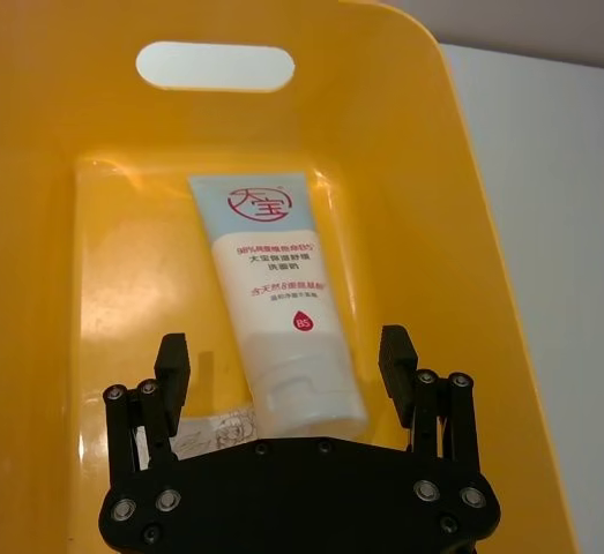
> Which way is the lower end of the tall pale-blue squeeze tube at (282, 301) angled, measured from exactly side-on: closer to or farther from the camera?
closer
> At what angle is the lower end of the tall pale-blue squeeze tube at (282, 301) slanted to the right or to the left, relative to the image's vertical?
right by 13°
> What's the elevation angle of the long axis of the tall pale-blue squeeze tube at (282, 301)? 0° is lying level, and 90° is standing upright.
8°
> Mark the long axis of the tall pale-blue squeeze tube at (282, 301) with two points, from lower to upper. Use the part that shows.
(316, 447) and (250, 159)
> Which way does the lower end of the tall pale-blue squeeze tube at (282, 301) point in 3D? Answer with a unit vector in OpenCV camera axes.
x=0.23, y=0.90, z=-0.36
